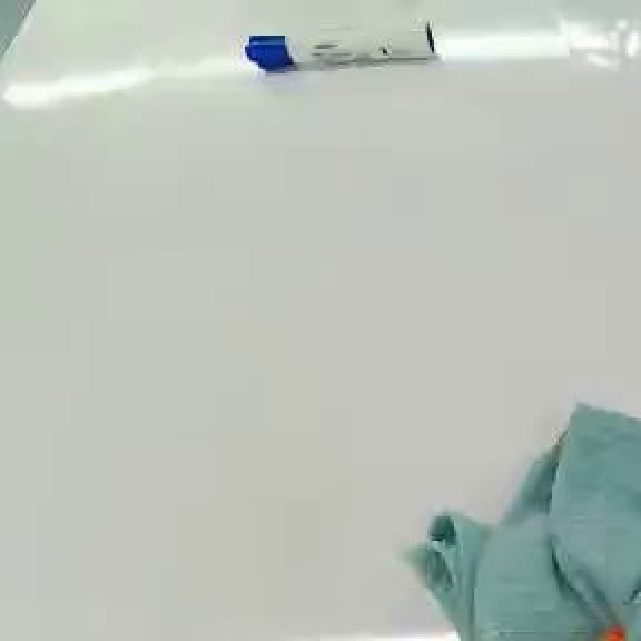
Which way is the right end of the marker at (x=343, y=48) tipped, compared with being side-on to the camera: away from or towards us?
Towards
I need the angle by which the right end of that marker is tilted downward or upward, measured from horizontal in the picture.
Up by 4 degrees
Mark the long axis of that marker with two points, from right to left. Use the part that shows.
(x=433, y=42) and (x=246, y=55)
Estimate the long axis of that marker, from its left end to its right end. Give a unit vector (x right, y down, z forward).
(0.91, -0.18, -0.37)
